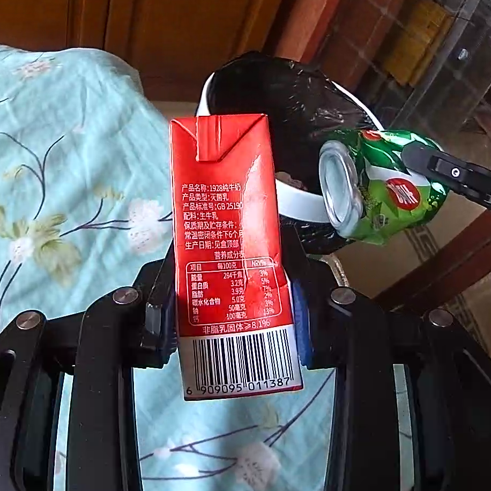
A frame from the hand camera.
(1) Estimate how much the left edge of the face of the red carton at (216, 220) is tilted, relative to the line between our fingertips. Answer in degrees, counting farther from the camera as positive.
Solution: -4
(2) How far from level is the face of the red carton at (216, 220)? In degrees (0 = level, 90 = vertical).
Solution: 30 deg
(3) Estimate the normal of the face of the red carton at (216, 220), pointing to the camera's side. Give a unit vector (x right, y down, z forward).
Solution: (0.12, -0.03, -0.99)
